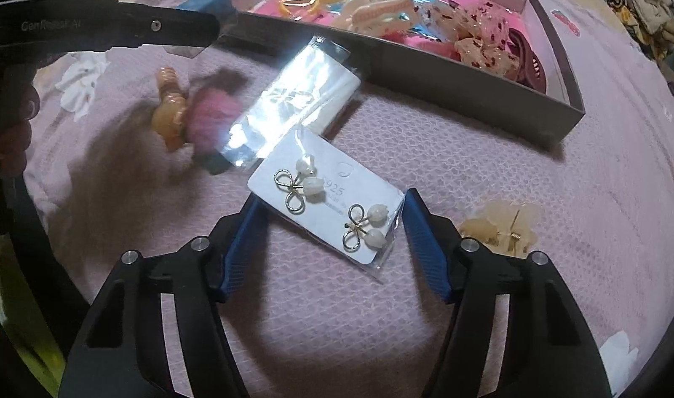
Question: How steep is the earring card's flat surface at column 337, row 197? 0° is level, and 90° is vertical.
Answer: 16°

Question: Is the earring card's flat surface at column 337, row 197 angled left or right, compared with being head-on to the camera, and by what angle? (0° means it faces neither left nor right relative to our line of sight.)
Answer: Right by 8°

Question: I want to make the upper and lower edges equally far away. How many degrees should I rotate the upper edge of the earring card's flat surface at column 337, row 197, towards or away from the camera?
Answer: Turn it towards the camera by 8°

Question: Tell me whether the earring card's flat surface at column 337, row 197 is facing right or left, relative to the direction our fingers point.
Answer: Right

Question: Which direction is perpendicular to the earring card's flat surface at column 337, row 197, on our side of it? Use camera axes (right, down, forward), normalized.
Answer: x=0.14, y=-0.14, z=-0.98

